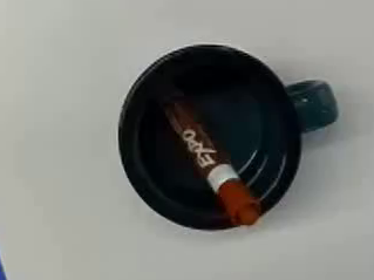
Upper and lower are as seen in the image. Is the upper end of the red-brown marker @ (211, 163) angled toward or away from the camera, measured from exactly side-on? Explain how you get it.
Ends: upper (168, 100); lower (253, 224)
Axis, lower to upper (right, down, forward): x=-0.41, y=-0.61, z=0.68
Result: Away
